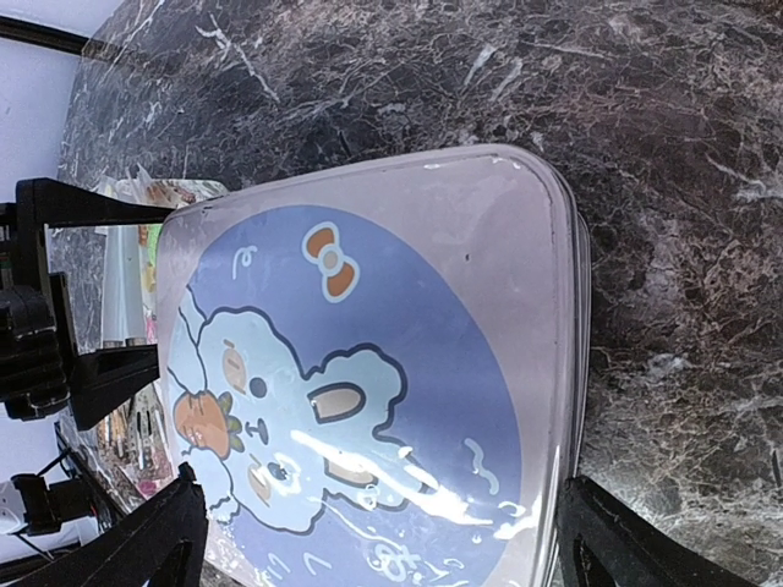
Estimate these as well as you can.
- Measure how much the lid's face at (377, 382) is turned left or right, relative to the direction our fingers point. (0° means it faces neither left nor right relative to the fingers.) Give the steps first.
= Normal (right, down, forward): [-0.49, 0.01, -0.87]
Fingers: [-0.02, -0.43, 0.90]
Result: Left by 33°
